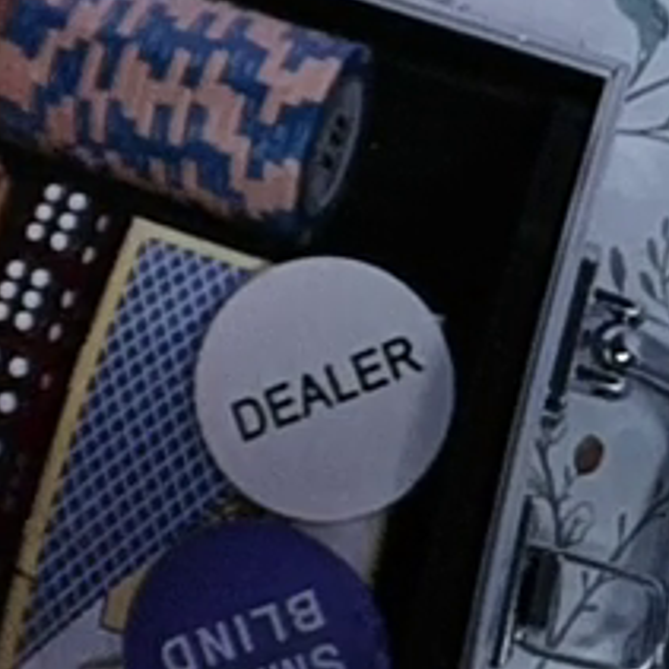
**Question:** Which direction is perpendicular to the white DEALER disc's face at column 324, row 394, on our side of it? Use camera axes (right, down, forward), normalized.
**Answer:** x=-0.11, y=-0.32, z=-0.94

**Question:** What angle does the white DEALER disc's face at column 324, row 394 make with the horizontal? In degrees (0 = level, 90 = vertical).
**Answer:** 1°

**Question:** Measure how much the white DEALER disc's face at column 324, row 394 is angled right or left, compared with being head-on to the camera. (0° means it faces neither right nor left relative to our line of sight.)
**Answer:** 7° left

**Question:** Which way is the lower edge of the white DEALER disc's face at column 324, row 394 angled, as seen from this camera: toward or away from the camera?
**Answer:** Toward

